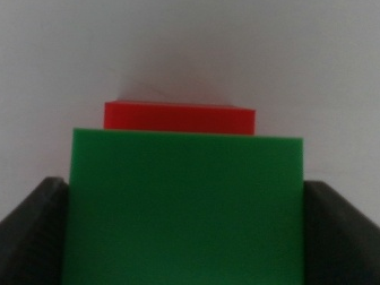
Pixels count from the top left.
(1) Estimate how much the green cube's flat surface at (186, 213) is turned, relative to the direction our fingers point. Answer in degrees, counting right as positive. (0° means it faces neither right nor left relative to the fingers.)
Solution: -1
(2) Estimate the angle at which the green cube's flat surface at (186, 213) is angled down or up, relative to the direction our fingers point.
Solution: 33° up
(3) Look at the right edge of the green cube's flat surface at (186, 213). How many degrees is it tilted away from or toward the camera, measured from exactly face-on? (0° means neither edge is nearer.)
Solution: 3° away from the camera
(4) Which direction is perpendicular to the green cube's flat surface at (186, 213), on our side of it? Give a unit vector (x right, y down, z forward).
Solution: (0.05, -0.11, -0.99)
